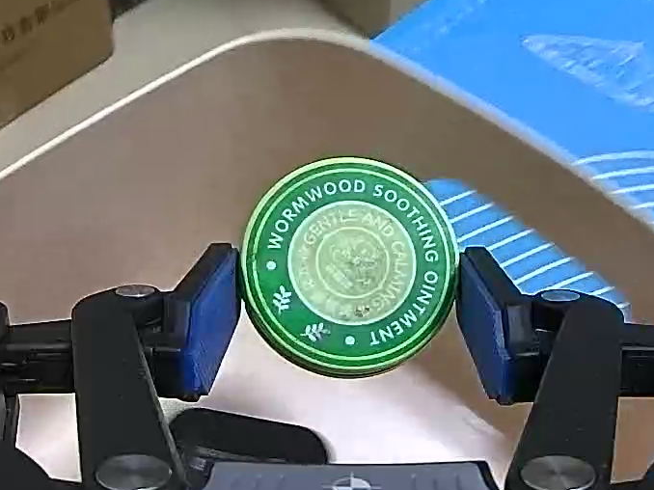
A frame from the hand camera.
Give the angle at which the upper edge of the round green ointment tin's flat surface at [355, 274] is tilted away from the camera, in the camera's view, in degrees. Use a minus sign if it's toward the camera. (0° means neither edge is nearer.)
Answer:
9
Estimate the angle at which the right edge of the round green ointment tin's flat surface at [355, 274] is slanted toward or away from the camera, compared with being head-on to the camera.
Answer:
0°
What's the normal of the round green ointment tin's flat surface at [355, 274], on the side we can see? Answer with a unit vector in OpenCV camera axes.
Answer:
(-0.03, -0.19, -0.98)
